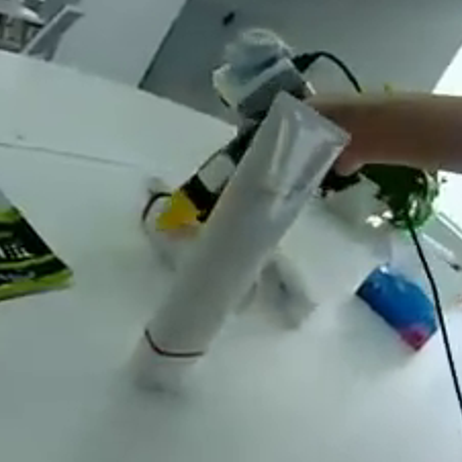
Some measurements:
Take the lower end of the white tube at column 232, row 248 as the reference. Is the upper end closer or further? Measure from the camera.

Closer.

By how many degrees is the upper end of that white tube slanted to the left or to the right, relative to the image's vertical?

Right by 31 deg.

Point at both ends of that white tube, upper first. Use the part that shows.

column 316, row 110 and column 148, row 387

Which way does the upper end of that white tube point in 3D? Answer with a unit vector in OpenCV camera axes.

[0.48, -0.82, -0.32]

